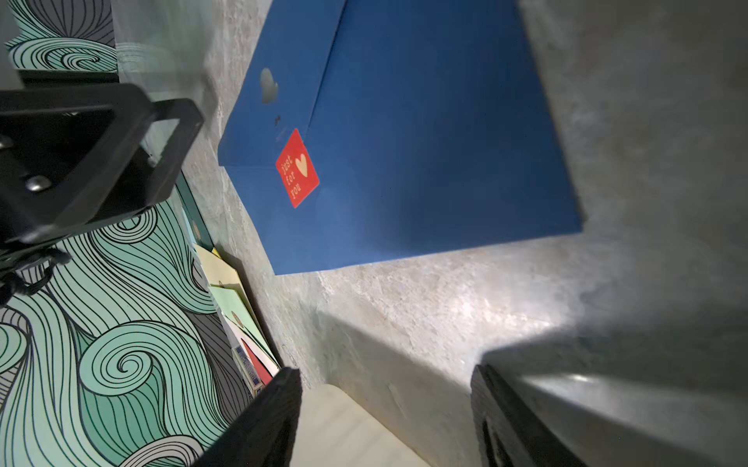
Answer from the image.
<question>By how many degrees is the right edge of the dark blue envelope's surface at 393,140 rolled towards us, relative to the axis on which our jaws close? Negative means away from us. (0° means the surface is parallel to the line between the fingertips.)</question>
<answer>41</answer>
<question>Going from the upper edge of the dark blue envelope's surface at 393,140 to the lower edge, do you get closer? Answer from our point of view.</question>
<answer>nope</answer>
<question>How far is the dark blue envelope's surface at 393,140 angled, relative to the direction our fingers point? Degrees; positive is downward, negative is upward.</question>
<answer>3</answer>
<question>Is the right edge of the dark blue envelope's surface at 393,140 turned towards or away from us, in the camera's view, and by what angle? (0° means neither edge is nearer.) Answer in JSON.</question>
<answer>{"direction": "towards", "degrees": 40}</answer>
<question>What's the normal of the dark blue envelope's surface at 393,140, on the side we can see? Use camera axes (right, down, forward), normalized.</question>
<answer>[-0.68, 0.37, -0.63]</answer>
